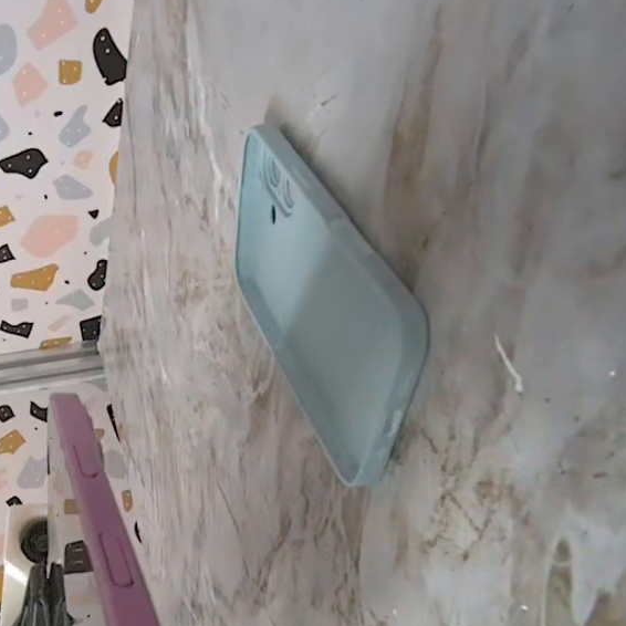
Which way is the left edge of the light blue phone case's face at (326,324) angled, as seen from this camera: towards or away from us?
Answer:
away from us
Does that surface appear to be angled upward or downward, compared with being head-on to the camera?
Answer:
downward
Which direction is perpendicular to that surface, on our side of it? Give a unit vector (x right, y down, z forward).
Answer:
[-0.91, 0.07, -0.40]
